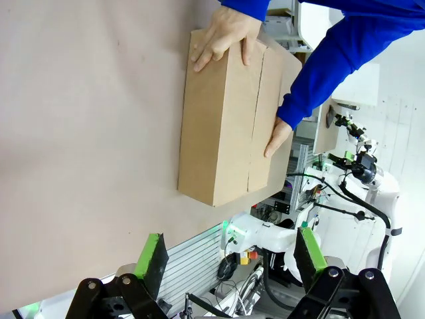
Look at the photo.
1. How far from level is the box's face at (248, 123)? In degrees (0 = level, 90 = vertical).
1°
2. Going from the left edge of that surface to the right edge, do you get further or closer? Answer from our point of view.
Further
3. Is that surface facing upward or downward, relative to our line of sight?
Down
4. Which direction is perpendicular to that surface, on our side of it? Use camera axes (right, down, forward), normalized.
[0.77, 0.22, -0.59]
